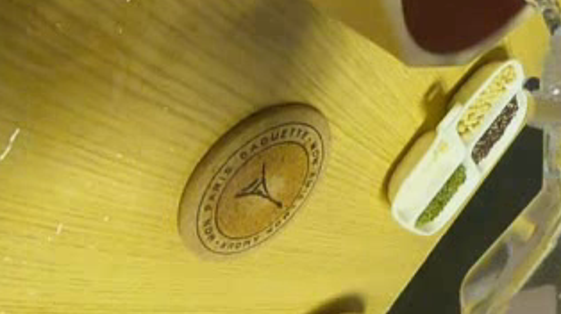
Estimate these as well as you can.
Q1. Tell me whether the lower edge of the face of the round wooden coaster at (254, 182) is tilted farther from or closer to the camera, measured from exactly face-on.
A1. Farther.

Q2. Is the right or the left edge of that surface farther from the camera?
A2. Right.

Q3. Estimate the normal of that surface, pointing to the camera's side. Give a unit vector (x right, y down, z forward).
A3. x=0.65, y=0.45, z=-0.61

